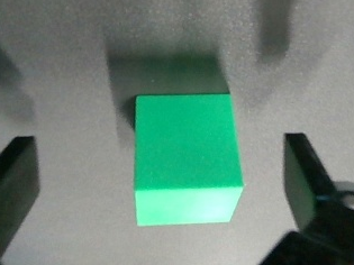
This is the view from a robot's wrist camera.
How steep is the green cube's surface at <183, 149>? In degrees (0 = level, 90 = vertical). 88 degrees
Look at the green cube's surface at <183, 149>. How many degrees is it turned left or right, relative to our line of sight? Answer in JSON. {"direction": "right", "degrees": 3}
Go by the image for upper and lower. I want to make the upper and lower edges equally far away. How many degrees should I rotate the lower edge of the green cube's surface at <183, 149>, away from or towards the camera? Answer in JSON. {"turn": "away", "degrees": 24}
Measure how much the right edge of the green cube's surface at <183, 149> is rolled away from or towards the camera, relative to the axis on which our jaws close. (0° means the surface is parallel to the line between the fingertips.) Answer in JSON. {"direction": "away", "degrees": 5}
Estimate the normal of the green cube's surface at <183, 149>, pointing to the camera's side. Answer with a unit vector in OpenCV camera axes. [0.04, -0.44, -0.90]
